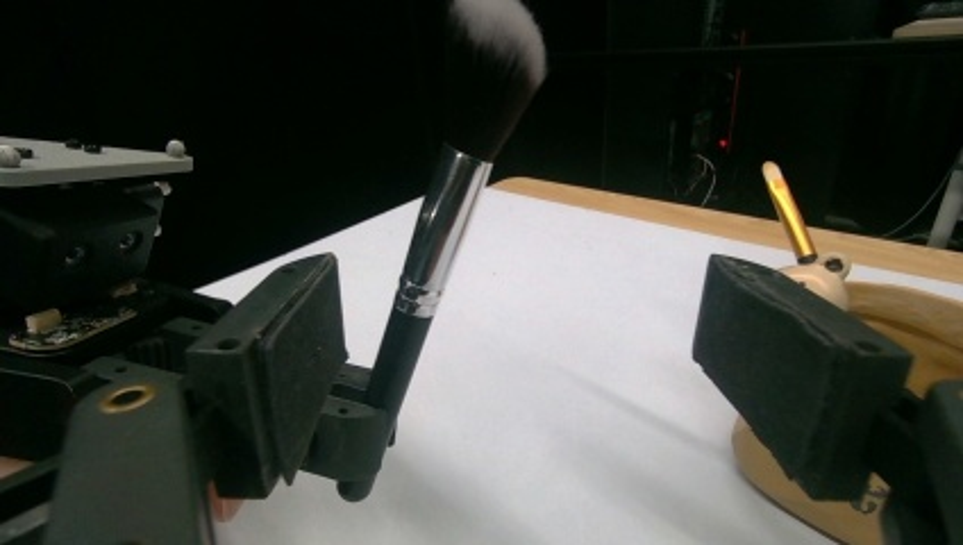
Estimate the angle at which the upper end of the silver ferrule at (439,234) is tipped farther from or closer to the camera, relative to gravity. 6 degrees farther from the camera
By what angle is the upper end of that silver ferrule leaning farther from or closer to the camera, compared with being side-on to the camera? 16 degrees closer to the camera
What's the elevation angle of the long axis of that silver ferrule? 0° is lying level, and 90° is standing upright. 61 degrees
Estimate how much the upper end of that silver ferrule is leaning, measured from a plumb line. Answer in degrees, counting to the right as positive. 29
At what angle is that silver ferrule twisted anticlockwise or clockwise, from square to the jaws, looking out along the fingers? 20 degrees clockwise
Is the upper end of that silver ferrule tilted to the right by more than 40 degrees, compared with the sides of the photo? no
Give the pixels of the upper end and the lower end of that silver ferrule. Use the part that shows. (467,153) and (411,314)
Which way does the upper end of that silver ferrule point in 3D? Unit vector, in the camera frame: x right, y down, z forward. [0.34, -0.89, -0.31]
